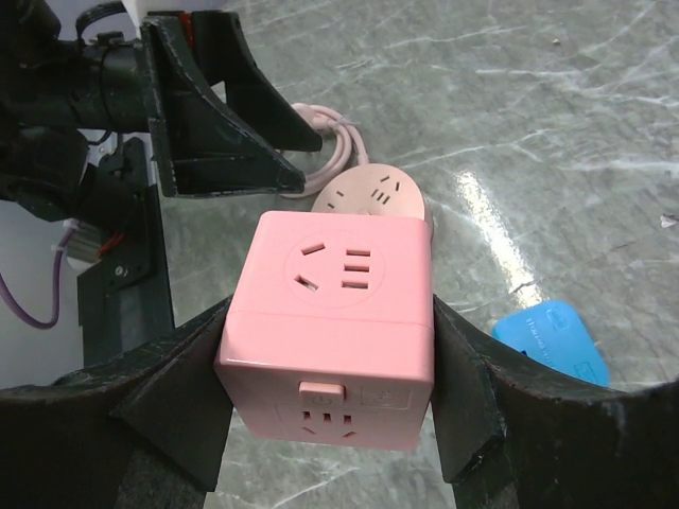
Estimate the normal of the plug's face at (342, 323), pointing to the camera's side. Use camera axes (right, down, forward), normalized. (-0.06, -0.65, -0.76)
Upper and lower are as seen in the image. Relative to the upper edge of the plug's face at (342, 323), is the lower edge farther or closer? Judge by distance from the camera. Closer.
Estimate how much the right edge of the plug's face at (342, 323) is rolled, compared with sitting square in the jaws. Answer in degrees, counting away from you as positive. -2
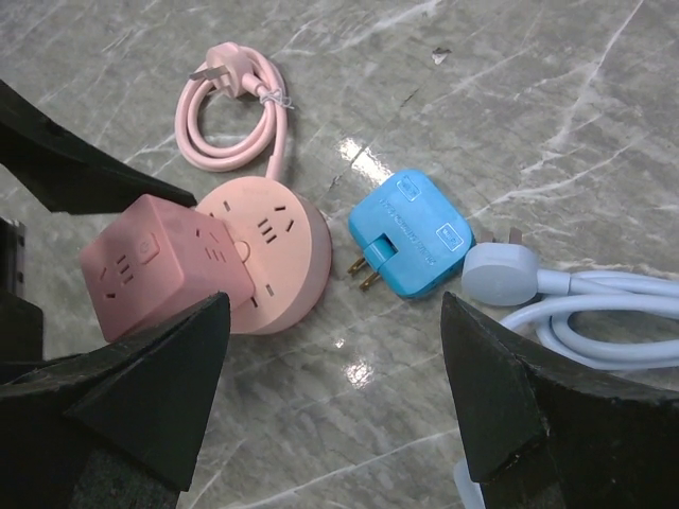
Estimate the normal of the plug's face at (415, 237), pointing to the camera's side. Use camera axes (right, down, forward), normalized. (-0.38, -0.18, -0.91)
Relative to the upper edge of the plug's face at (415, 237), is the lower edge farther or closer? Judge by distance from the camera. Closer.
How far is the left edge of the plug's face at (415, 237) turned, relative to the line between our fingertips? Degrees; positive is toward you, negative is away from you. -21
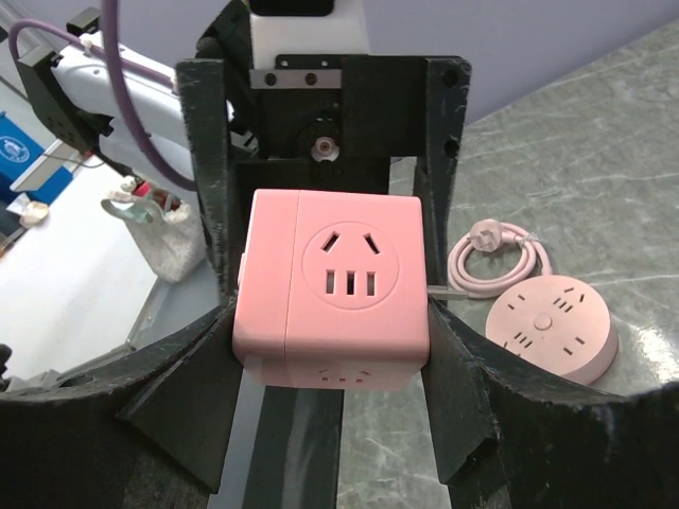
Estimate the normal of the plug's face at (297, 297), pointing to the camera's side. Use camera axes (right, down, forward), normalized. (0.05, -0.41, -0.91)
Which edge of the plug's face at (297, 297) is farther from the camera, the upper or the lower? The upper edge.
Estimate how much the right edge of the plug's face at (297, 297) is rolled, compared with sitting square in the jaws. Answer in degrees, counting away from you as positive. 4
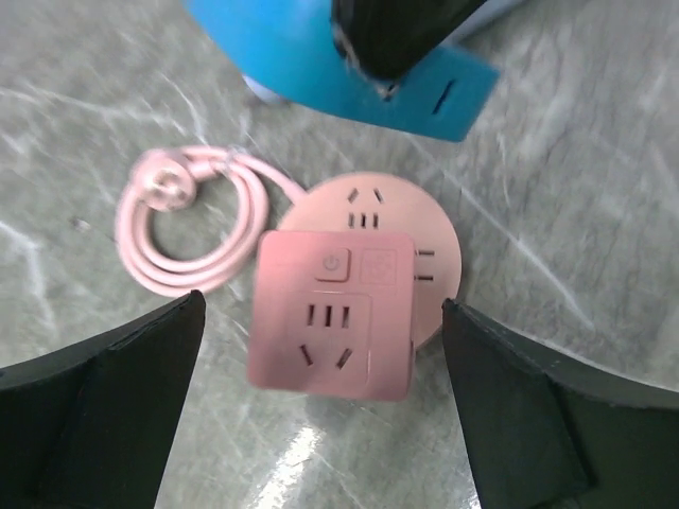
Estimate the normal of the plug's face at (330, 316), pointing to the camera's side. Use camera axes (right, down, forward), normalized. (-0.19, -0.22, -0.96)
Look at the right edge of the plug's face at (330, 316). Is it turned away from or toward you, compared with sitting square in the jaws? Toward me.
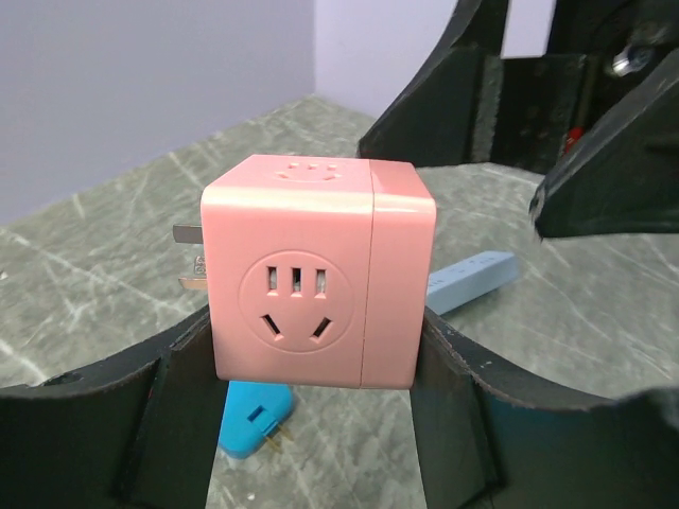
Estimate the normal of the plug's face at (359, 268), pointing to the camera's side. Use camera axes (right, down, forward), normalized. (-0.04, 0.34, -0.94)
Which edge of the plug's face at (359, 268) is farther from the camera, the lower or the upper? The lower edge.
